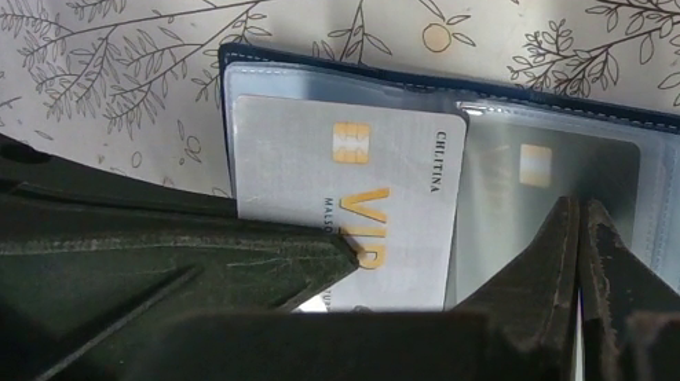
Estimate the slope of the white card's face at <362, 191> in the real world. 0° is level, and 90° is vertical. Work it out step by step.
Normal (right, down, forward): (-0.15, 0.48, -0.87)
Up: (-0.62, 0.34, -0.71)
Result: 29°.
